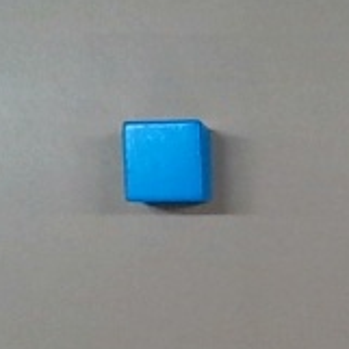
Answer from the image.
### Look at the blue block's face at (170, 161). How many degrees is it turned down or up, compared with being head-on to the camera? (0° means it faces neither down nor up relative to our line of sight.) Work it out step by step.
Normal (right, down, forward): (-0.14, -0.02, -0.99)
Result: 2° up.

